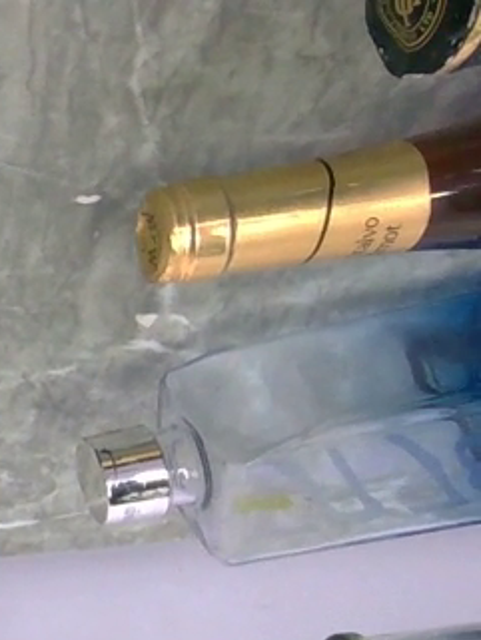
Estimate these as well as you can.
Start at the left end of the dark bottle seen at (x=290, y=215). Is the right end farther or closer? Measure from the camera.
Farther
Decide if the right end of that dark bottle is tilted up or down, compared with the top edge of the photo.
Up
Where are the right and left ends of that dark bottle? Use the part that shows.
(x=480, y=182) and (x=137, y=241)
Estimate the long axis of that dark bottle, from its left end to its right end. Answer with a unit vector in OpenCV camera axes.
[0.92, -0.11, 0.37]
